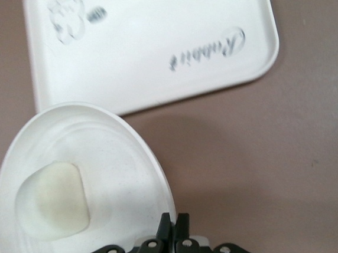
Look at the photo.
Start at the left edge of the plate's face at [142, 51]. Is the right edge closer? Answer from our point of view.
yes
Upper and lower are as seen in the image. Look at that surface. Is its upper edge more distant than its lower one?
yes
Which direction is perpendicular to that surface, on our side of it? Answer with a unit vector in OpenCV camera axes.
[-0.37, -0.10, -0.92]
